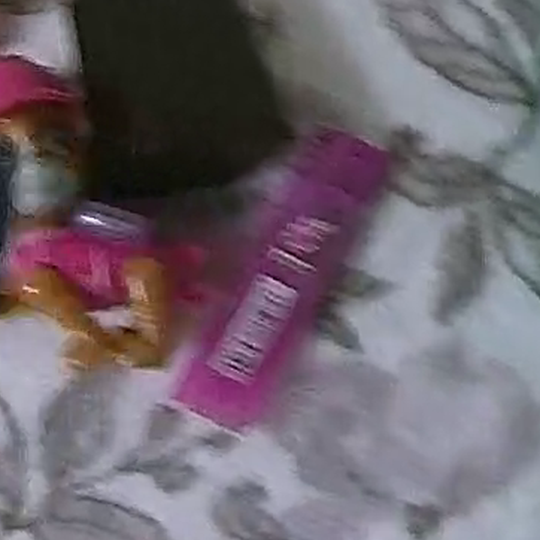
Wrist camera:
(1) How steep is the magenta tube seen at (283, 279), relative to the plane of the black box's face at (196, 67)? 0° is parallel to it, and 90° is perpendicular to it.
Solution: 19°
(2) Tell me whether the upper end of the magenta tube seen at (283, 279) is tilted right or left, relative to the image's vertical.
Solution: Right
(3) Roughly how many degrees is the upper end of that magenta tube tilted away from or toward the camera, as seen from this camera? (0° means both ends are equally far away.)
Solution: Away from the camera by 6°
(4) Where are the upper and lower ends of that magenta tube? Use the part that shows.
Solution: (352, 135) and (213, 421)
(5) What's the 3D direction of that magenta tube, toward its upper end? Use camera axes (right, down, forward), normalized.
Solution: [0.43, -0.90, 0.11]
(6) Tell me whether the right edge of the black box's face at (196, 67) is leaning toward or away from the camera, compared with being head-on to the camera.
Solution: Away from the camera
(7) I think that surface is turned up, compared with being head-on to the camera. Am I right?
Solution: Yep
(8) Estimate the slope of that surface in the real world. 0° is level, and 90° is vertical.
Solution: 23°
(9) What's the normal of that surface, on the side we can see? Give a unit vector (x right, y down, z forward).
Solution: [0.38, -0.28, -0.88]
